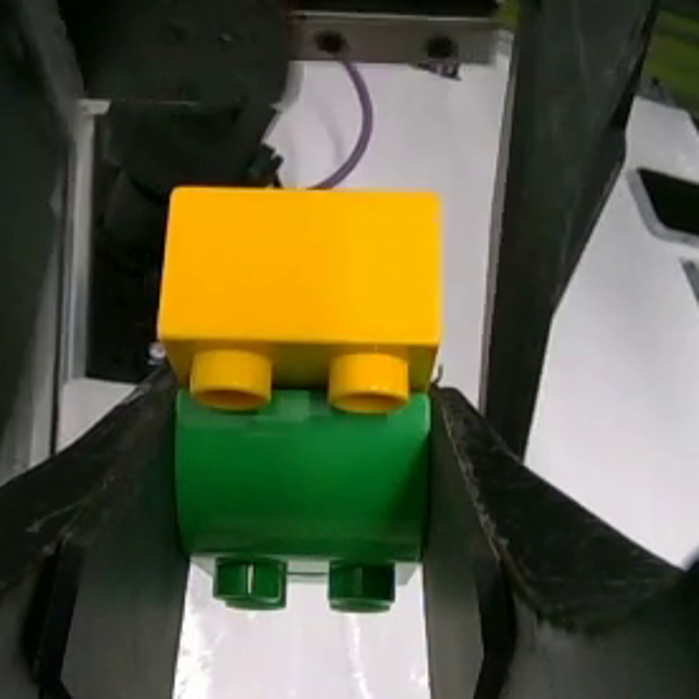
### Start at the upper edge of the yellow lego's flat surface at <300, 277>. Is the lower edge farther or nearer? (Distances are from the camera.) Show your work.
Normal (right, down, forward): (0.02, -0.25, -0.97)
Result: Nearer

